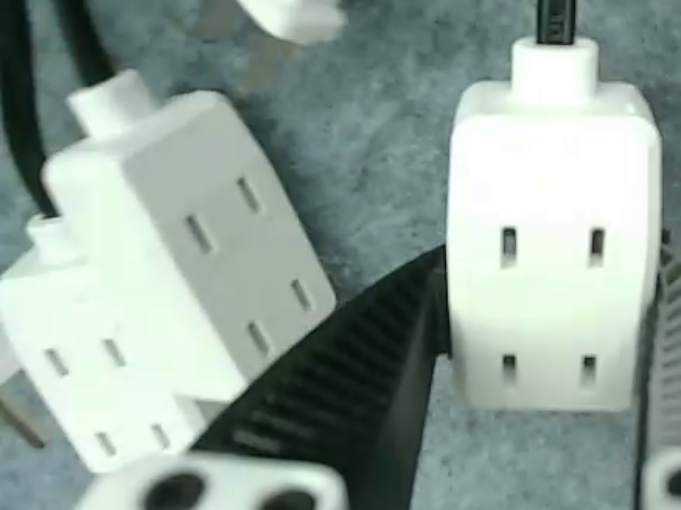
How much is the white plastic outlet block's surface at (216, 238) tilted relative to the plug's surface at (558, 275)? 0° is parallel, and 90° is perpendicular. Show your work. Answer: Normal (right, down, forward): [0.57, -0.05, -0.82]
Other normal: [-0.30, 0.45, -0.84]
Result: 60 deg.
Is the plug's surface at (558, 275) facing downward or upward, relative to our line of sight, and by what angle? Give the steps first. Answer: Normal (right, down, forward): [-0.30, 0.45, -0.84]
Result: Down by 29 deg.
